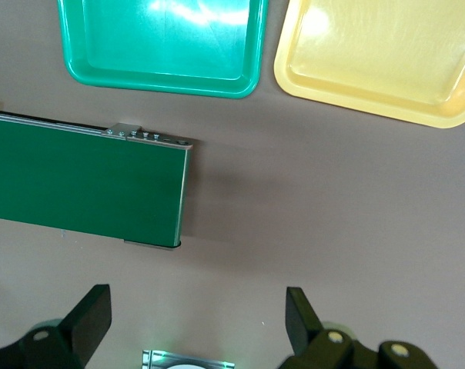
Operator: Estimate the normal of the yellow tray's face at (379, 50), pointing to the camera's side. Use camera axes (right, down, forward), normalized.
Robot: [-0.03, 0.41, -0.91]
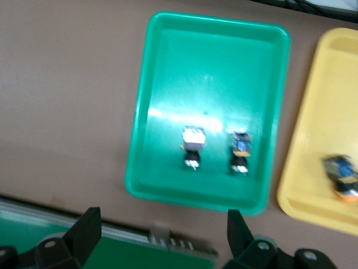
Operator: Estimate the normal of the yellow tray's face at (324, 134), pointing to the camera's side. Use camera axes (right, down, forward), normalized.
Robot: [-0.05, 0.01, -1.00]
